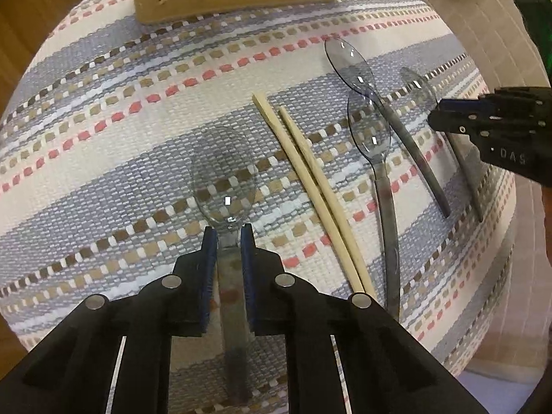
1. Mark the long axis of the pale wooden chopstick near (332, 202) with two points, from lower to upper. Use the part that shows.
(373, 300) and (280, 106)
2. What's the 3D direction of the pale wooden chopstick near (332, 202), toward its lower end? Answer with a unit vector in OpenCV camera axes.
x=0.45, y=0.89, z=0.03
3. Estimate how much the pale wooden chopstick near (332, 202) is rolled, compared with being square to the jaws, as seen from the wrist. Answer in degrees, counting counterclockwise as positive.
29
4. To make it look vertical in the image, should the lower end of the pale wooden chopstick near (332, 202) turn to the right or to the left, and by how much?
turn it 26° left
